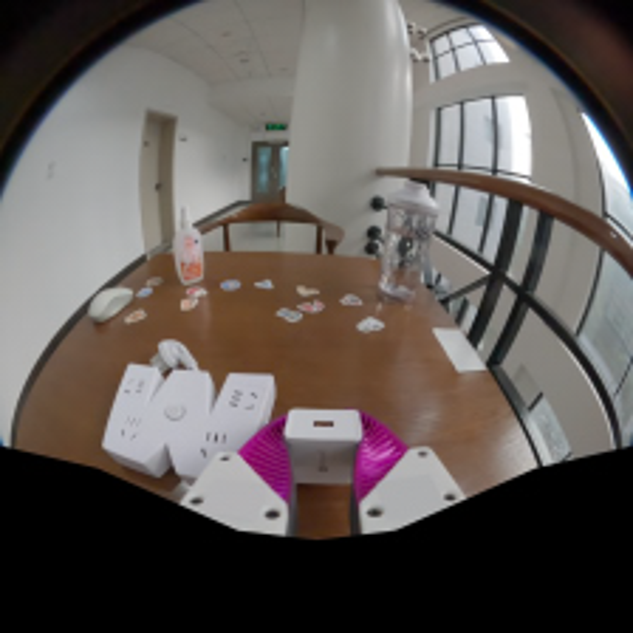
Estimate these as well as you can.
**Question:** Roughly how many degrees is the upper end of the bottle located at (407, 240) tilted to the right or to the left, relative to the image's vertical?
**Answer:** Right by 10°

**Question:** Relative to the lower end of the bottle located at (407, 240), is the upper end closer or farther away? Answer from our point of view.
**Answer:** Closer

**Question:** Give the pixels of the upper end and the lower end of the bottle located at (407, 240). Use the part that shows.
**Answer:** (416, 182) and (395, 299)

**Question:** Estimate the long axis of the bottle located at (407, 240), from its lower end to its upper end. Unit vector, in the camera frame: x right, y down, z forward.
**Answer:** x=0.06, y=-0.84, z=-0.53

